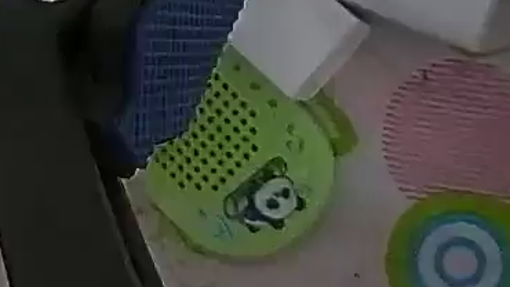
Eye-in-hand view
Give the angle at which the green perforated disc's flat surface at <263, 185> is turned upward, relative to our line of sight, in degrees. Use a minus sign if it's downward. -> -7
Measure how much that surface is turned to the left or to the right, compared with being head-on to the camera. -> Left by 19 degrees.
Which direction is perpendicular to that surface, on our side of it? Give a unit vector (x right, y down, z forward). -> [-0.33, 0.06, -0.94]
